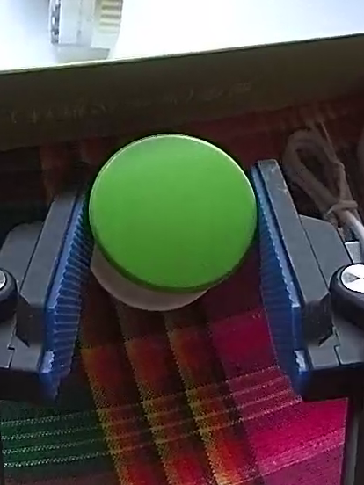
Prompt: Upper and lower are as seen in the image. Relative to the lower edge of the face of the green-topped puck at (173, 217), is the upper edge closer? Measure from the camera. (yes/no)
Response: No.

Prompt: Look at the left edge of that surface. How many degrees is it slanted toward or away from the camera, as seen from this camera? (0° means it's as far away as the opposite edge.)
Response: Toward by 7°.

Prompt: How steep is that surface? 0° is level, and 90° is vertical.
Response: 5°.

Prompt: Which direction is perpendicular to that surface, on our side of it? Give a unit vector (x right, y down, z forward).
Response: [0.13, -0.25, -0.96]

